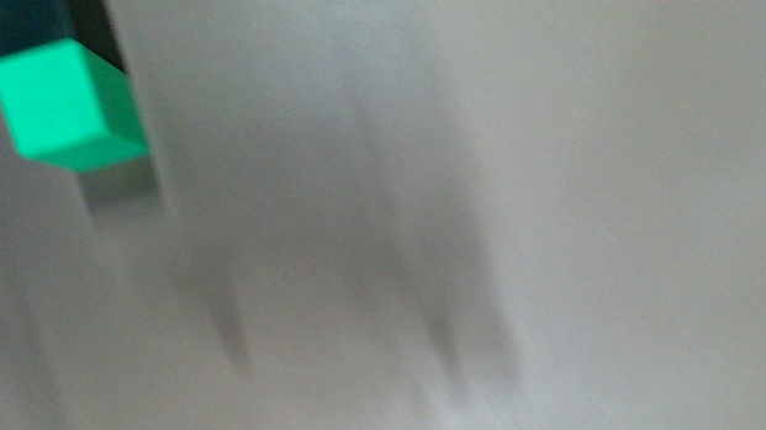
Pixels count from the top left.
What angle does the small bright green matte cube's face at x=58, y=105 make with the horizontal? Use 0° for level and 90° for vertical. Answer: 3°.
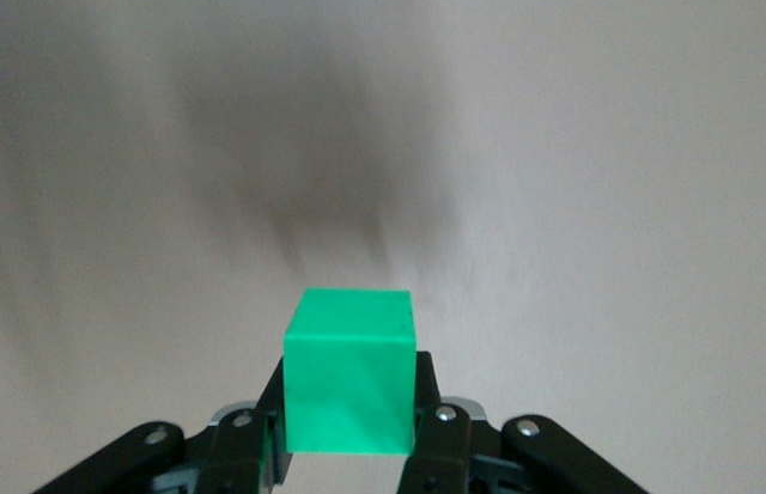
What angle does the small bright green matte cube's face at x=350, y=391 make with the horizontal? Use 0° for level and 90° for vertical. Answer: 8°.
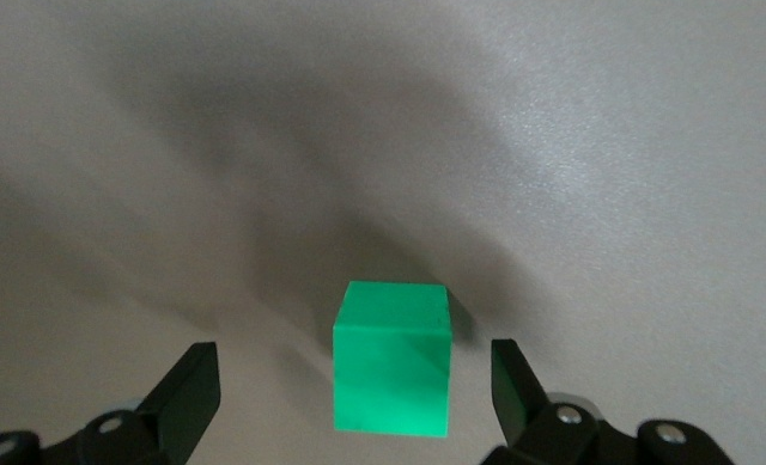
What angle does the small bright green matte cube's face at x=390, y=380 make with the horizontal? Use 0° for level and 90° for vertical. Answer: 2°.
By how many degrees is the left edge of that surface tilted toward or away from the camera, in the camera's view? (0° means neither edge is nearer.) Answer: Away by 5°.
